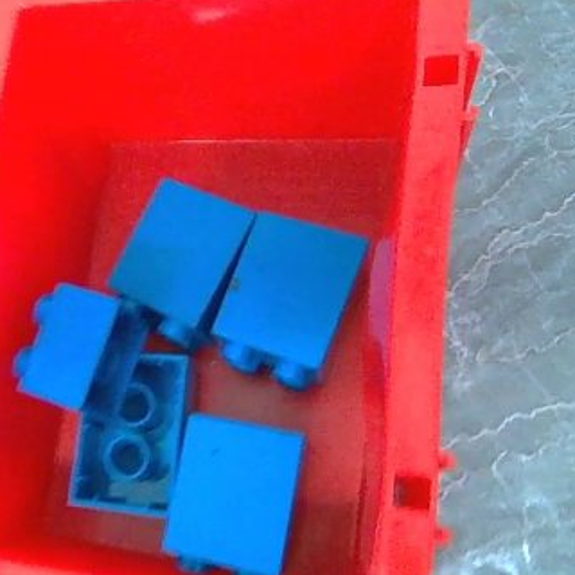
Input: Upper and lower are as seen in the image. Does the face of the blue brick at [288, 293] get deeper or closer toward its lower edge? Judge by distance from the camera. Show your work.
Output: Normal (right, down, forward): [-0.08, -0.26, -0.96]
Result: Closer
